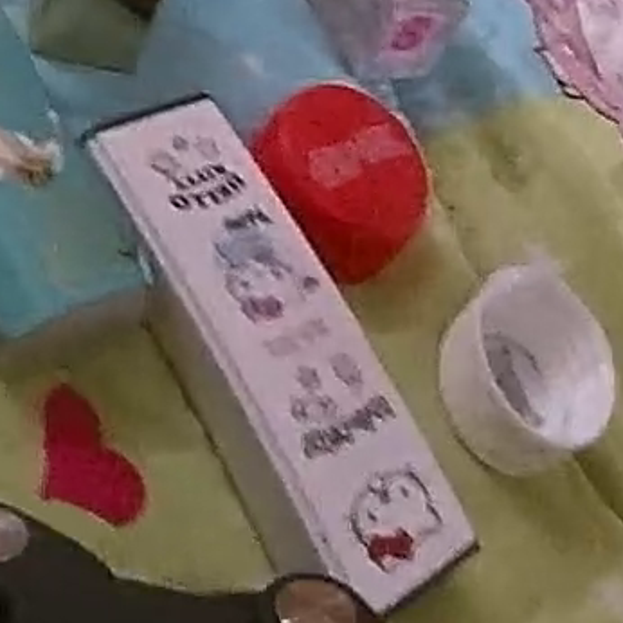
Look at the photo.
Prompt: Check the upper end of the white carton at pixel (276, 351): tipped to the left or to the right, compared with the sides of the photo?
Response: To the left.

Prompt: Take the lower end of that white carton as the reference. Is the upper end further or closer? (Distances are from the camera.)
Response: Further.

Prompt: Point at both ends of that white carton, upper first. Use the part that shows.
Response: (141, 101) and (391, 607)

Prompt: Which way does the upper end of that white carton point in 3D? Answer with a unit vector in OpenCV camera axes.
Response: x=-0.49, y=-0.84, z=0.22

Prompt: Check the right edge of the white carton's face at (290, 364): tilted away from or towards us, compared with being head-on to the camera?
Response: Away from us.

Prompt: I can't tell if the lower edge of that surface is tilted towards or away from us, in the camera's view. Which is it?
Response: Towards us.

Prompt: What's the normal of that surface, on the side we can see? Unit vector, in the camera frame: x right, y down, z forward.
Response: x=0.49, y=-0.49, z=-0.72

